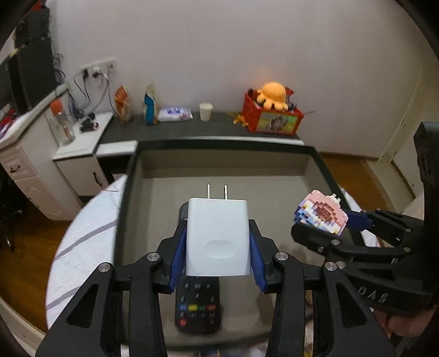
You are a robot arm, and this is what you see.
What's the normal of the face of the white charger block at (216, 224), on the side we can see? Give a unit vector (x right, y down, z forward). x=0.09, y=-0.56, z=-0.83
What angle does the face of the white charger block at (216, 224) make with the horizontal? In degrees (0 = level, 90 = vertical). 7 degrees.
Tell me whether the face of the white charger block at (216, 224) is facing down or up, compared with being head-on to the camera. Up.
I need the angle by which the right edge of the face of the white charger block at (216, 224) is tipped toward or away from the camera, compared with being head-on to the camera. 4 degrees away.
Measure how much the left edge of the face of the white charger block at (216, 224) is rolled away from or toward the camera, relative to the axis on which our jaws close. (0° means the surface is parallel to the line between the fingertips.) 3 degrees toward.
